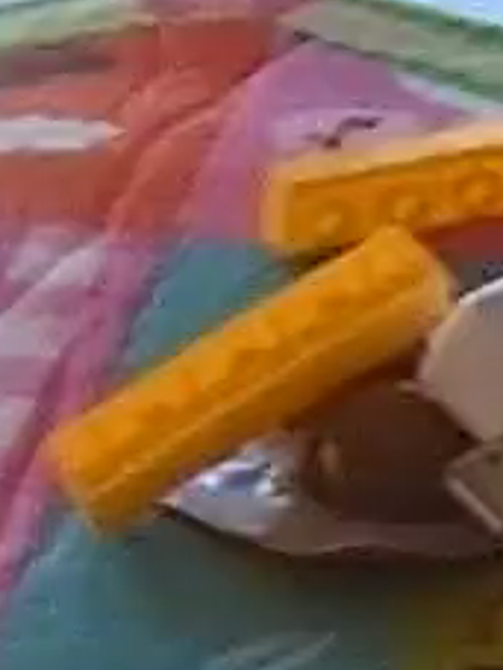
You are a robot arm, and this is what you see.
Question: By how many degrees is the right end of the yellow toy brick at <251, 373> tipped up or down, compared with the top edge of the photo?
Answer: 31° up

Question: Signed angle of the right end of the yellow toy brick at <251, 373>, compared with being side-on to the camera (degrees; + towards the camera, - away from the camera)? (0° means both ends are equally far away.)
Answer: -10

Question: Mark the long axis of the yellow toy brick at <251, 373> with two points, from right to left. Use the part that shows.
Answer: <443, 263> and <64, 491>

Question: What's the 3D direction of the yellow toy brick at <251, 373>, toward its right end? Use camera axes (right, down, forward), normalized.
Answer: (0.87, -0.47, 0.19)

